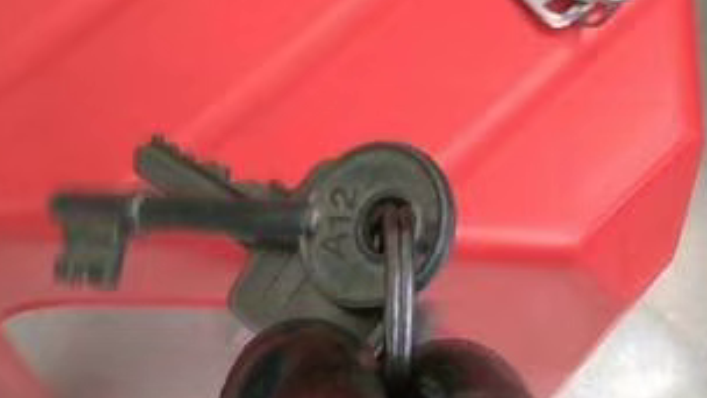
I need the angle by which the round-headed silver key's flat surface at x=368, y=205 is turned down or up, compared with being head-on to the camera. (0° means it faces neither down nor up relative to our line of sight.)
up by 25°

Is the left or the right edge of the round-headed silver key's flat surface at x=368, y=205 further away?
left

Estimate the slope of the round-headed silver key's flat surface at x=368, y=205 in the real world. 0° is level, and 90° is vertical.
20°

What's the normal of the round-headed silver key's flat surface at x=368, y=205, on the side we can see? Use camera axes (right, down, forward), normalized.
[-0.25, -0.42, -0.87]

